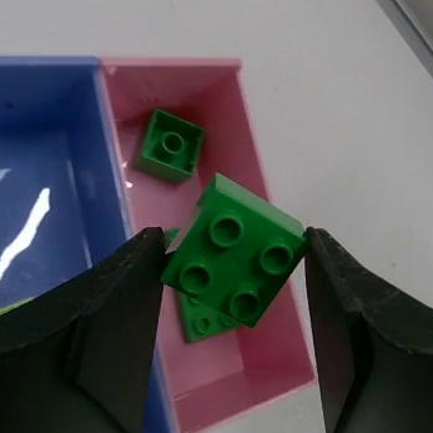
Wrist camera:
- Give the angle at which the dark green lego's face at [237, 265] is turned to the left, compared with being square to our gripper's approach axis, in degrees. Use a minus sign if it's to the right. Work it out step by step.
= Normal (right, down, forward): x=0.01, y=0.27, z=-0.96
Fingers: x=0.04, y=-0.81, z=0.58
Result: -6
